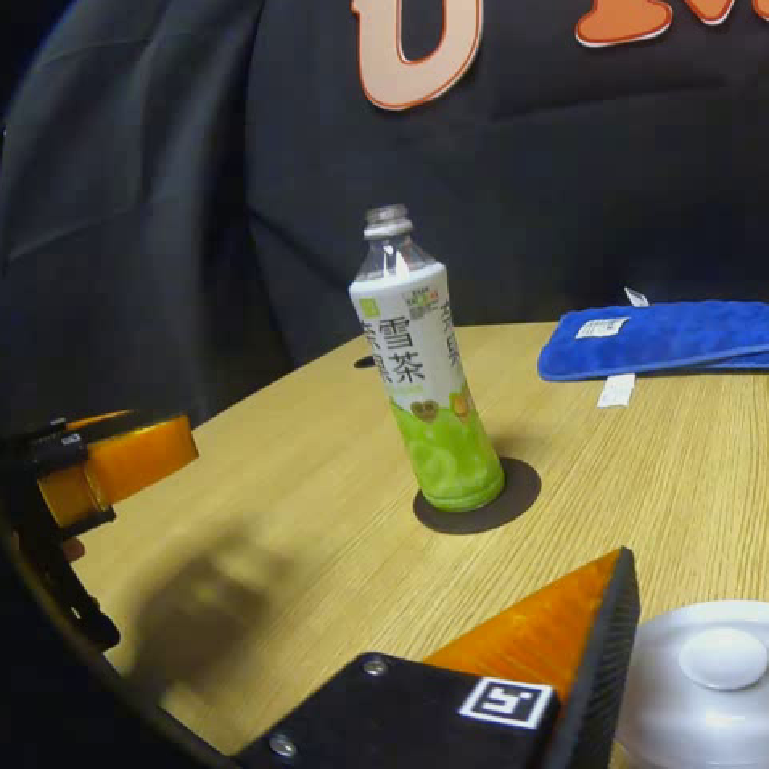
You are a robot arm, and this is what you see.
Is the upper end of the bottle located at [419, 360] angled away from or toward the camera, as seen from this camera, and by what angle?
toward by 20°
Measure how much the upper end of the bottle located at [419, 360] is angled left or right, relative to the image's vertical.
left by 16°
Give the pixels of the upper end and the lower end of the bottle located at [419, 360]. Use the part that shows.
[386, 206] and [474, 510]
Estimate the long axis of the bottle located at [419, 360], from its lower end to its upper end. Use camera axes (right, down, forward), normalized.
x=-0.28, y=-0.90, z=-0.34
